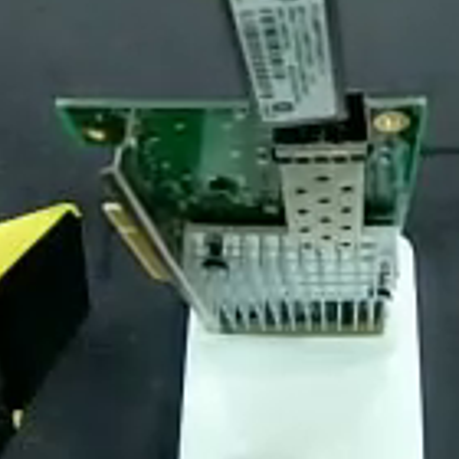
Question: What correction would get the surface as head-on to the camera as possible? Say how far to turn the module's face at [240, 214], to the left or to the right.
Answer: Turn it 6 deg right

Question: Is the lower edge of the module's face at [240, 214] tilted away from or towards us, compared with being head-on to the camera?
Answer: Away

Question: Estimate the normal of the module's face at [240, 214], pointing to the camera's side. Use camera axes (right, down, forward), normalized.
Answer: (-0.06, 0.89, -0.45)

